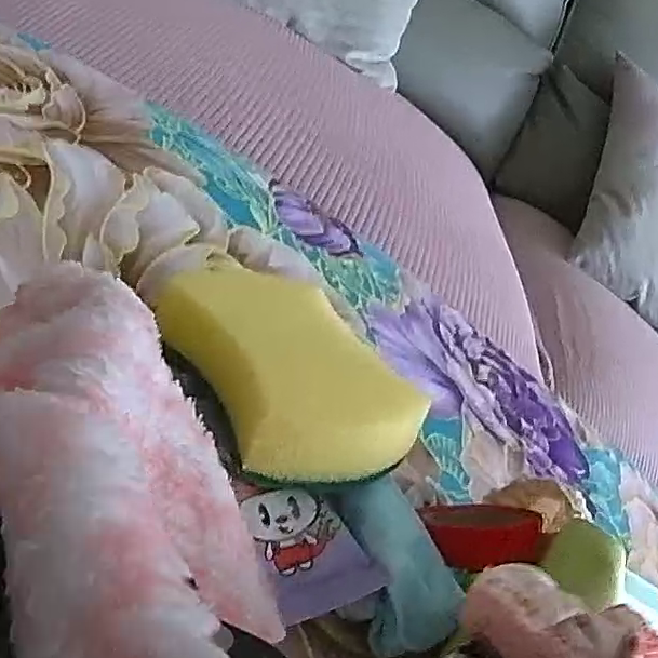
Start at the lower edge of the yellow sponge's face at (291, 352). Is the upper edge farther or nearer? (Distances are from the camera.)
farther
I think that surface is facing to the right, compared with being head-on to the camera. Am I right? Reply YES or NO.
YES
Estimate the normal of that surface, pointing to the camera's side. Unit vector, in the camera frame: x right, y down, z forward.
x=0.37, y=-0.83, z=-0.41
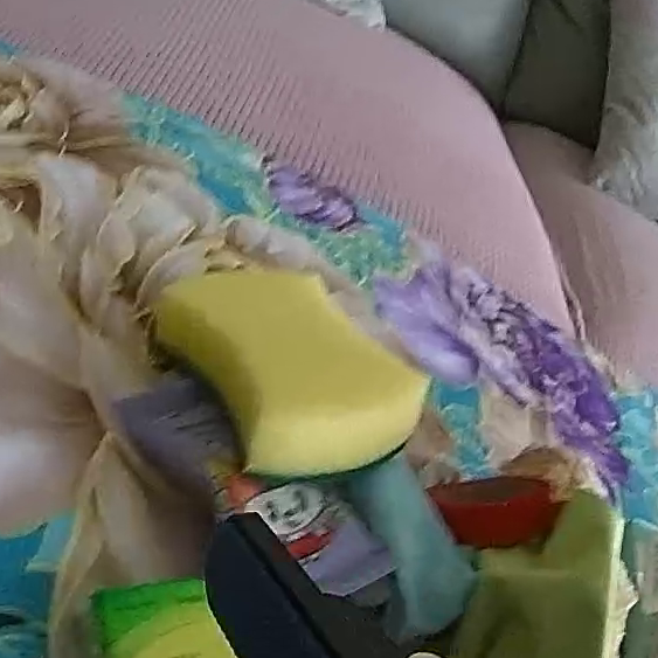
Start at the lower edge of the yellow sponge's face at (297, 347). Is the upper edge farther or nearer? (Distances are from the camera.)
farther
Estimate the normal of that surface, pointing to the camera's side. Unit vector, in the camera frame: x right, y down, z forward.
x=0.25, y=-0.85, z=-0.47
